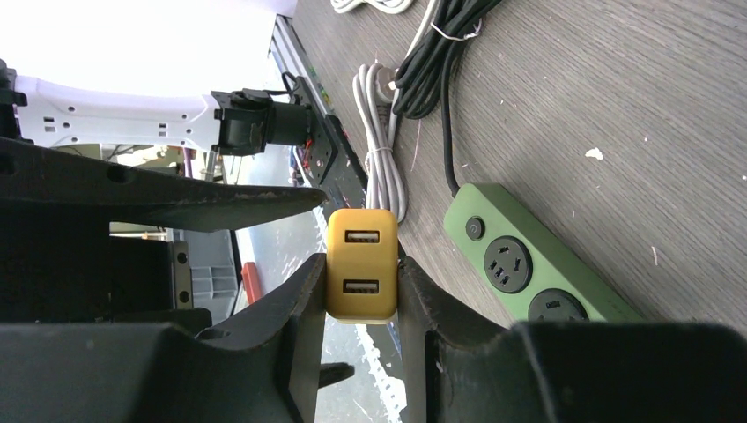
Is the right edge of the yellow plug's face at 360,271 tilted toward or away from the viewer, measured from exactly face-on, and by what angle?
Toward the viewer by 1 degree.

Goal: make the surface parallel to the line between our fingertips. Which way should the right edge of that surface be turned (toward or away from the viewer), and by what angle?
0 degrees.

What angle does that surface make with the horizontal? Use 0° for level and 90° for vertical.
60 degrees.

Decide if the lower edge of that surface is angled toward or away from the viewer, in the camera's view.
Toward the viewer.

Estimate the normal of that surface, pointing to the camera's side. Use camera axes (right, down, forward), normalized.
[0.01, -0.31, -0.95]

